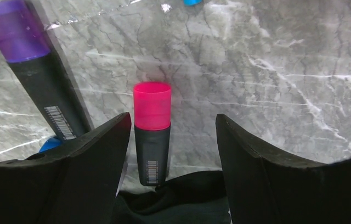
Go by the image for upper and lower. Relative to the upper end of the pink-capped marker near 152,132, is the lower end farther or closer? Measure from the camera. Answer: farther
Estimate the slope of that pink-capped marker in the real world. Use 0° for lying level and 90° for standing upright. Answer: 2°
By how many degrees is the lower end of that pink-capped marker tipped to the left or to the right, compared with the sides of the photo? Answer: 0°
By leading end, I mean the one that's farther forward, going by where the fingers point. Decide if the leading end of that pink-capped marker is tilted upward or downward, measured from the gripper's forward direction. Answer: upward
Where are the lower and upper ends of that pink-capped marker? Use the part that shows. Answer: 152,186 and 152,82
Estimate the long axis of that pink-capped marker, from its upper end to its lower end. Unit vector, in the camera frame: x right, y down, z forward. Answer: (-0.05, 0.79, 0.62)
